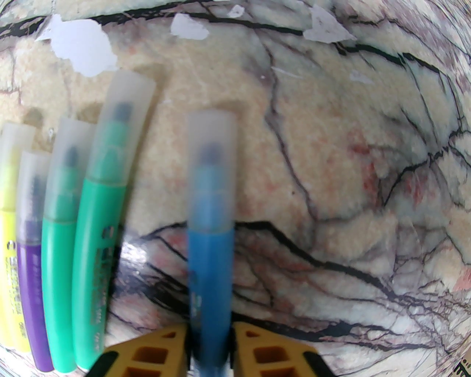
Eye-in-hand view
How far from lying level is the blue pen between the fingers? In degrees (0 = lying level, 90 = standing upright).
4 degrees
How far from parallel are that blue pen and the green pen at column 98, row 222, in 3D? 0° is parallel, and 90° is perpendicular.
15 degrees
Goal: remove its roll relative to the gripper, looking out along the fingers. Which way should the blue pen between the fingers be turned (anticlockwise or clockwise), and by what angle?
turn it 2 degrees anticlockwise
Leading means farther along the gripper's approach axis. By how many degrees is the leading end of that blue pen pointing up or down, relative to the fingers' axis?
67 degrees up
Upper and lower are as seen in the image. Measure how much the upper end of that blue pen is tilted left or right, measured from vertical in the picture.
1 degree right
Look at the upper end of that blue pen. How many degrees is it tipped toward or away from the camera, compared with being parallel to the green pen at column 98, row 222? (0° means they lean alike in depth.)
1 degree away from the camera
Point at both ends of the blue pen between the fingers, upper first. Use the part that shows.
column 212, row 109 and column 208, row 376
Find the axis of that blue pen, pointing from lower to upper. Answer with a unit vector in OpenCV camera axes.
x=0.02, y=-1.00, z=-0.06
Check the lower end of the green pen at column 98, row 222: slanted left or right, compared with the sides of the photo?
left
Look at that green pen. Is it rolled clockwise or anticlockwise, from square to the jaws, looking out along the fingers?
clockwise
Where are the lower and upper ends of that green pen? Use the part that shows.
column 90, row 370 and column 137, row 73
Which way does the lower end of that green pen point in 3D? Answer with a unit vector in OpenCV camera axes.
x=-0.27, y=0.96, z=0.05
